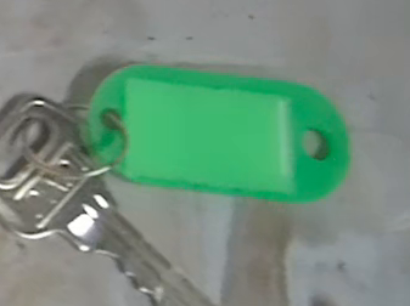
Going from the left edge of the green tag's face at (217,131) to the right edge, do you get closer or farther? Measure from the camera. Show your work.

Normal (right, down, forward): [0.54, -0.19, -0.82]
Result: farther

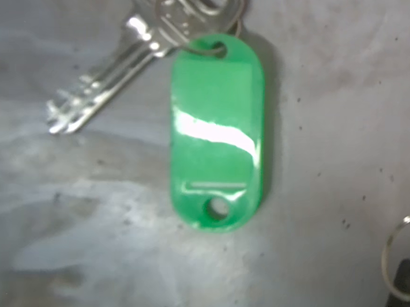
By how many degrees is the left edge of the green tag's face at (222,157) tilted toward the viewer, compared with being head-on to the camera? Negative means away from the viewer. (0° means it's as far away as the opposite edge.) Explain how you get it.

Normal (right, down, forward): [-0.39, 0.23, -0.89]
Result: -22

